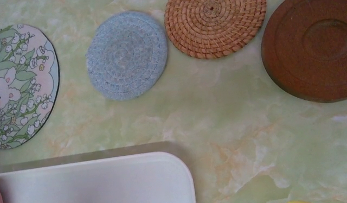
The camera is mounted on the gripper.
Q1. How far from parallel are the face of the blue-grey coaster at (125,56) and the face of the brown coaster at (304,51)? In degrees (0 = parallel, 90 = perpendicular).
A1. 2°.

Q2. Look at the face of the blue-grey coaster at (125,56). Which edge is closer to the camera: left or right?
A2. Right.

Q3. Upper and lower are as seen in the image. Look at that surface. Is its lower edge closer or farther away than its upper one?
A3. Closer.

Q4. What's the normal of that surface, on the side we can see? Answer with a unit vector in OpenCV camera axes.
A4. x=-0.27, y=-0.25, z=-0.93

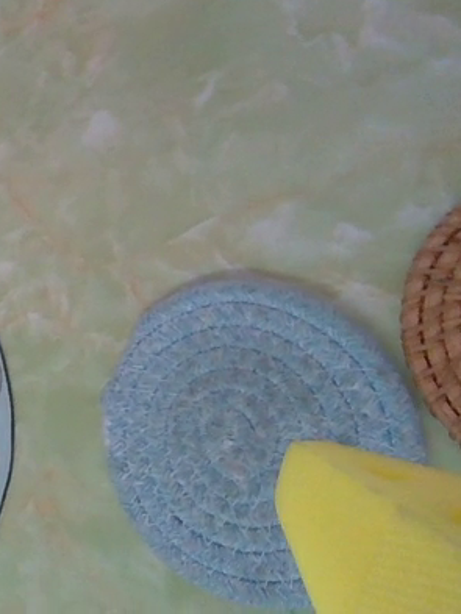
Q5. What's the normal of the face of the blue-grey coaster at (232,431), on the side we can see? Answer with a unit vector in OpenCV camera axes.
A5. x=-0.26, y=-0.20, z=-0.94

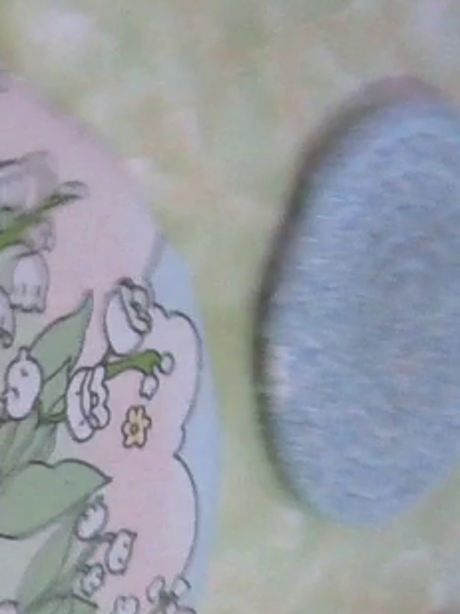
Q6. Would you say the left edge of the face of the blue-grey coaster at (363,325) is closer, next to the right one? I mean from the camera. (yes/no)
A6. Yes.

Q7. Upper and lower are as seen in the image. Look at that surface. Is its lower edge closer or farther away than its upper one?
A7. Farther away.

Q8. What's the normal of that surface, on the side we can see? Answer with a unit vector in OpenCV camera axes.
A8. x=0.81, y=0.09, z=-0.57

